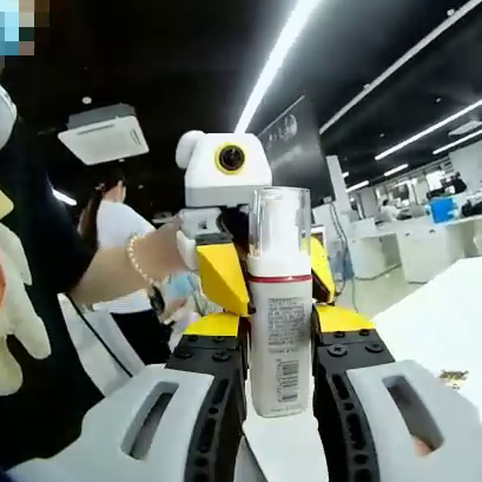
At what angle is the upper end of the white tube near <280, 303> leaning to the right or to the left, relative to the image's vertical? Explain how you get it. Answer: Ends: upper <278, 187>; lower <281, 416>
Result: Left by 1 degree
